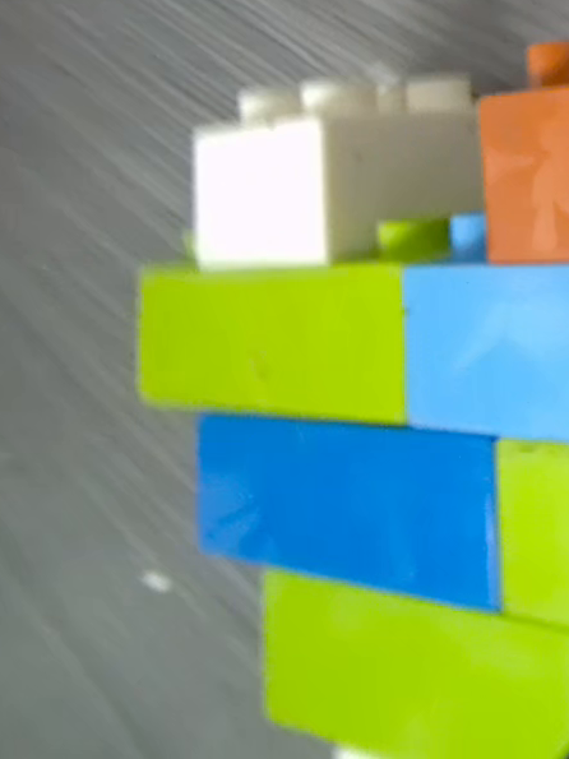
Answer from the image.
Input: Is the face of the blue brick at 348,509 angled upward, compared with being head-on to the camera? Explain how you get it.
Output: Normal (right, down, forward): [-0.86, 0.21, -0.46]
Result: No.
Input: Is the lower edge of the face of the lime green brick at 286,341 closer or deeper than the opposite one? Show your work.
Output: Normal (right, down, forward): [-0.86, 0.24, -0.46]
Result: Deeper.
